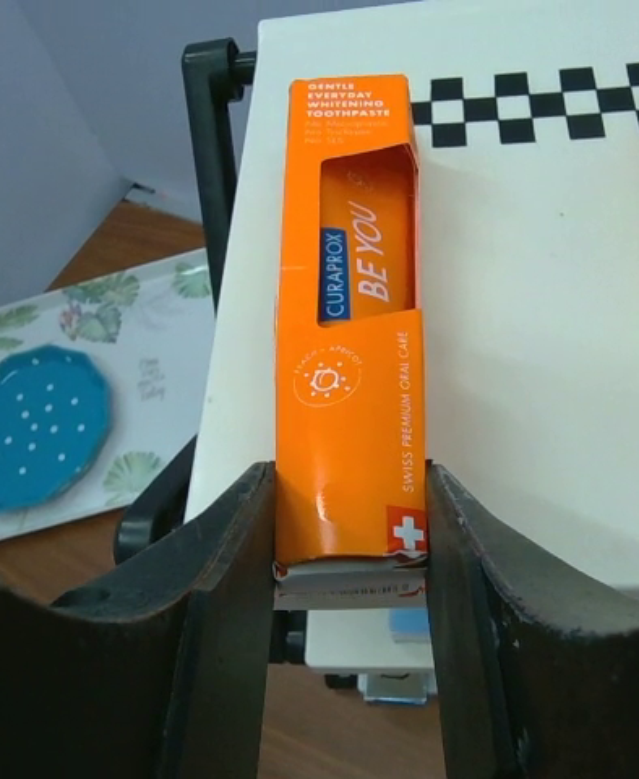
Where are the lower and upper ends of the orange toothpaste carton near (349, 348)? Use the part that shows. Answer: (353, 606) and (345, 75)
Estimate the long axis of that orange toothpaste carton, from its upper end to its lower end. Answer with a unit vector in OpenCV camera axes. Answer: x=-0.01, y=0.86, z=-0.51
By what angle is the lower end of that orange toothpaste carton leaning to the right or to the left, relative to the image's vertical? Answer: Right by 1 degree
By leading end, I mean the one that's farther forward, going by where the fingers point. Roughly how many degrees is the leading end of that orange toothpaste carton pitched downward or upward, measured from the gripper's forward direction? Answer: Up by 10 degrees
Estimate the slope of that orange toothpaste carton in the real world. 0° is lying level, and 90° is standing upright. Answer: 1 degree
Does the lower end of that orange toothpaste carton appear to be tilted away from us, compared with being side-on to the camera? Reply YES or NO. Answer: NO
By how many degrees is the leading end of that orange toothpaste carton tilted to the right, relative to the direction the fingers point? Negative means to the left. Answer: -1
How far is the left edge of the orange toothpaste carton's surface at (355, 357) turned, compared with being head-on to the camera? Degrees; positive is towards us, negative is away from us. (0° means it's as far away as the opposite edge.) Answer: -4
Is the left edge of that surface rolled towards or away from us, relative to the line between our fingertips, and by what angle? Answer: Away by 4 degrees
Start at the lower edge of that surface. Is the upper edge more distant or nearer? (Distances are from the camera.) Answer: More distant
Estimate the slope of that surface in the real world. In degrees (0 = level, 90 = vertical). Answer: 3 degrees
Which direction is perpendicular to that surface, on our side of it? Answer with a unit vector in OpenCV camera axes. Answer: x=-0.11, y=-0.47, z=-0.88
